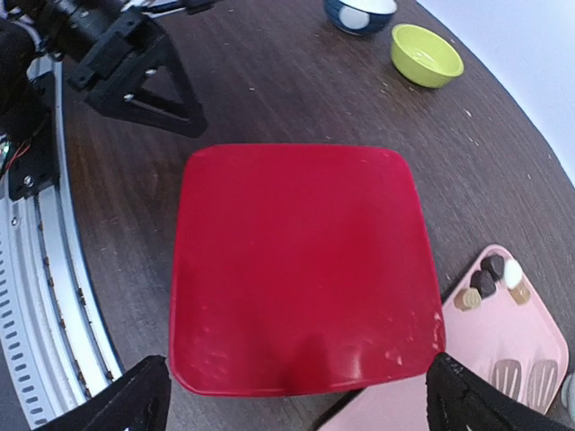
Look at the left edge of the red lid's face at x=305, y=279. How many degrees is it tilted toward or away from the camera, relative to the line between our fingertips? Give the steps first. Normal (right, down, forward): (0.10, -0.42, -0.90)
Line between the fingertips: (1.00, -0.02, -0.03)
Result: 8° toward
